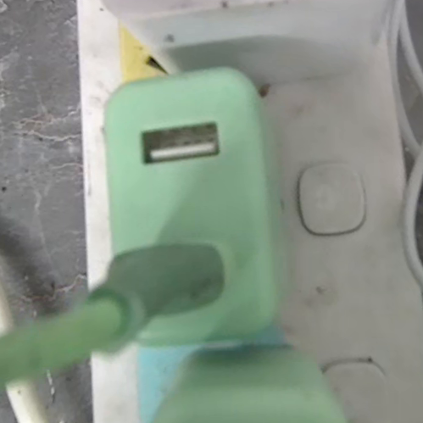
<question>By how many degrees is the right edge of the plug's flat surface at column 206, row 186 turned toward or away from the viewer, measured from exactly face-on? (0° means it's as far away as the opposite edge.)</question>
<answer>8° toward.</answer>
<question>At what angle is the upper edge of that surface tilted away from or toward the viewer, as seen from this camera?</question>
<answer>4° away.</answer>
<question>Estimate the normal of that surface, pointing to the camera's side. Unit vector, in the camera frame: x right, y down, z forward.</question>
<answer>(-0.13, -0.03, -0.99)</answer>
